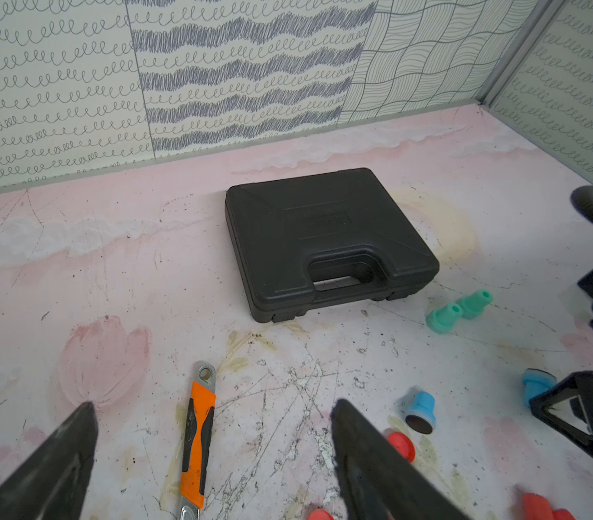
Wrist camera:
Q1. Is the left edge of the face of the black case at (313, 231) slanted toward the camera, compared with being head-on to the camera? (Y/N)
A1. Y

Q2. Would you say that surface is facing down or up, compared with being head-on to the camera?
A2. Up.

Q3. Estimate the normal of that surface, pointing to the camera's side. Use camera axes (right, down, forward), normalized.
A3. (0.21, -0.57, -0.80)

